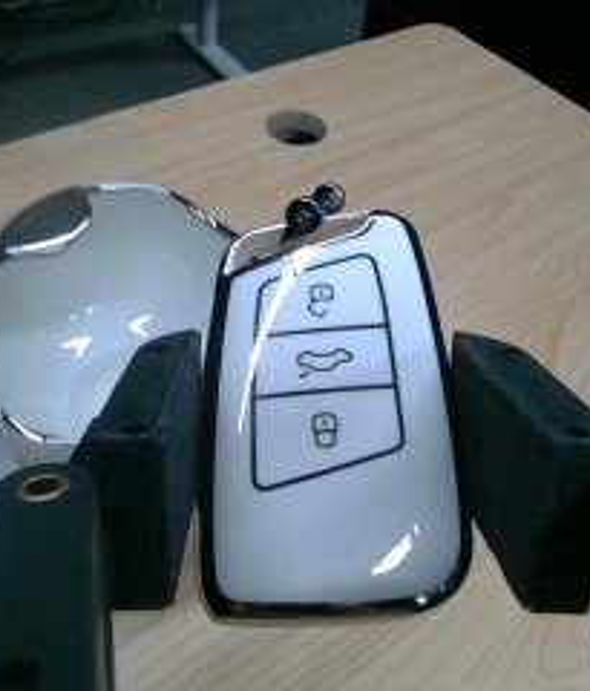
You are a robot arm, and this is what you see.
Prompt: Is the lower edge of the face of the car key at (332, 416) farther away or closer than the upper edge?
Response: Closer.

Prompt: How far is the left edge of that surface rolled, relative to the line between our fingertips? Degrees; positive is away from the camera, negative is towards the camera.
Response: 4

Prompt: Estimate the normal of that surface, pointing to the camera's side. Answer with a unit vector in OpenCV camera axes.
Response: x=-0.03, y=-0.53, z=-0.84

